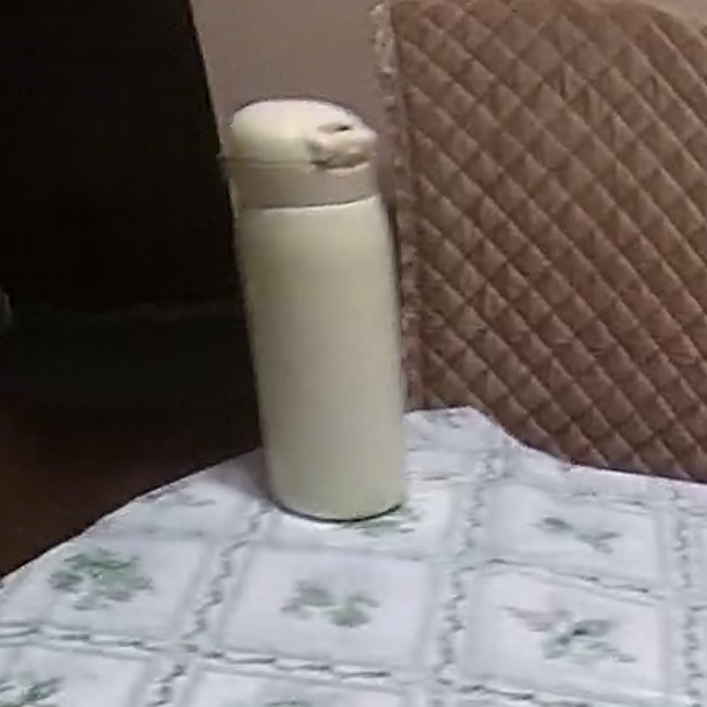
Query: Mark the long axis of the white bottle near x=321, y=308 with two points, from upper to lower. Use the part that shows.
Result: x=293, y=99 and x=337, y=520
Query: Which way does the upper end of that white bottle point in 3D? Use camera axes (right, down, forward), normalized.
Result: x=-0.04, y=-0.94, z=-0.33
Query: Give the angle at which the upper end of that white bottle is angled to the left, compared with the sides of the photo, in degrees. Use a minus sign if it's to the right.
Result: 6
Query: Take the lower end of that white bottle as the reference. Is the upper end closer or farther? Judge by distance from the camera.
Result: Closer.
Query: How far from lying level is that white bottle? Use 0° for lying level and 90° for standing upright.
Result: 89 degrees.
